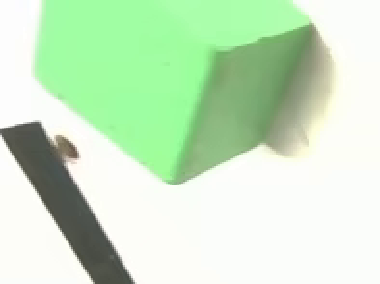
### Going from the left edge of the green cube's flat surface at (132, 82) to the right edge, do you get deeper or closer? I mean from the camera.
Closer

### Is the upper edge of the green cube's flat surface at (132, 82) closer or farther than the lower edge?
Closer

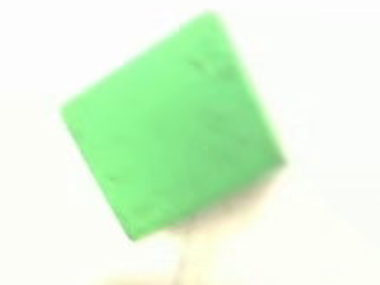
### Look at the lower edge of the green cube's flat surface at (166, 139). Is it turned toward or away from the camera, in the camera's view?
Away

